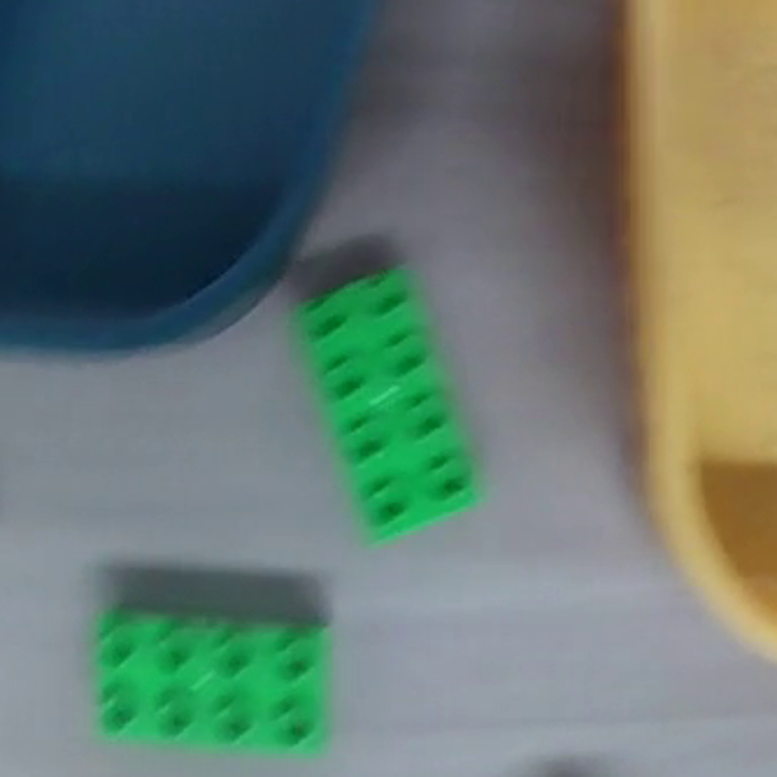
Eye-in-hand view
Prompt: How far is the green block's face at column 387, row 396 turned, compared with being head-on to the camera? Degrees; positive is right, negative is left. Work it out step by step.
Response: Normal (right, down, forward): x=0.02, y=-0.13, z=-0.99
Result: 1

